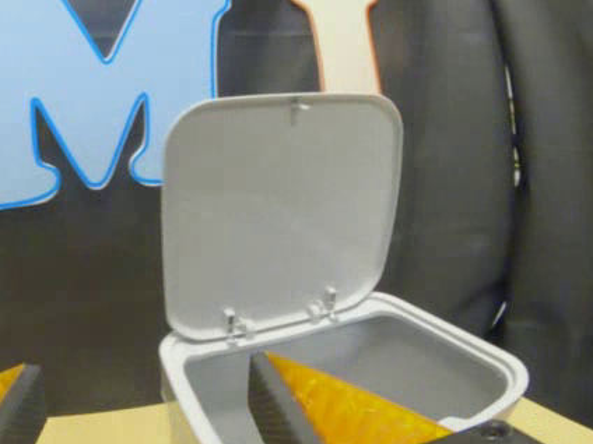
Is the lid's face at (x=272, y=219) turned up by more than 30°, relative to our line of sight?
No
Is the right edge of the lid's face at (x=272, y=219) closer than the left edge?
No
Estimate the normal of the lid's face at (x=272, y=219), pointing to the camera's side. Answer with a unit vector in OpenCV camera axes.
(0.54, 0.28, -0.79)
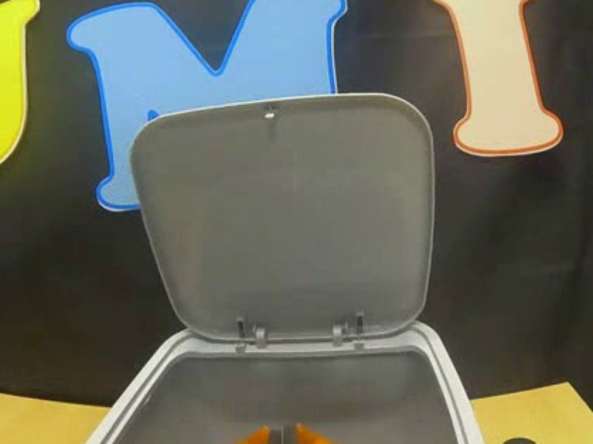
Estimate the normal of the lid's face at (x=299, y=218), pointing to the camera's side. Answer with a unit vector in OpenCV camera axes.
(0.00, 0.30, -0.95)
